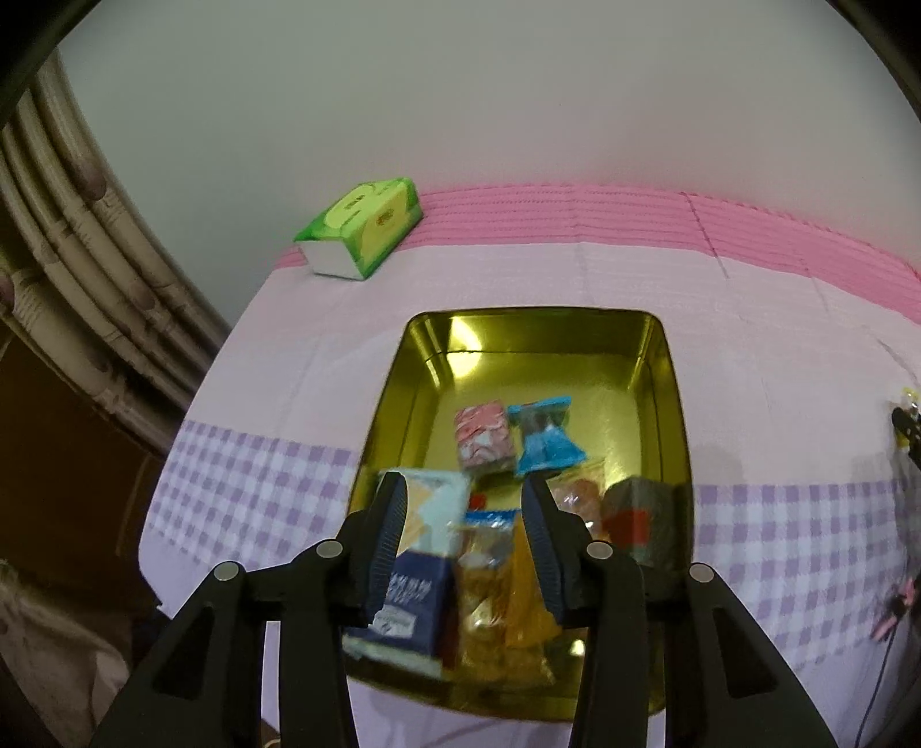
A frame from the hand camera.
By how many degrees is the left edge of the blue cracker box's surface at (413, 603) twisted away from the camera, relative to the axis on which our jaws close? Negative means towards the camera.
12

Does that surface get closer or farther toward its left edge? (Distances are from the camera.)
Farther

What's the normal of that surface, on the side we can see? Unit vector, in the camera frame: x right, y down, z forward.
x=-0.20, y=-0.58, z=-0.79

